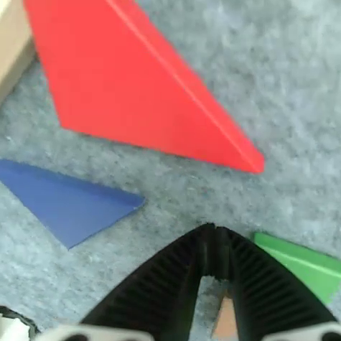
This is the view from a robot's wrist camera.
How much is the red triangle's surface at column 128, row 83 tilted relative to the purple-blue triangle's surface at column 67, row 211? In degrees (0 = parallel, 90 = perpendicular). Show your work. Normal (right, down, forward): (-0.42, 0.62, -0.66)
Other normal: (-0.39, 0.45, -0.80)
Result: 13 deg.
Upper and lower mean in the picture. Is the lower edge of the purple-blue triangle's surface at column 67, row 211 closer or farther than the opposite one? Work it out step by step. Normal (right, down, forward): (-0.39, 0.45, -0.80)
Result: Farther.
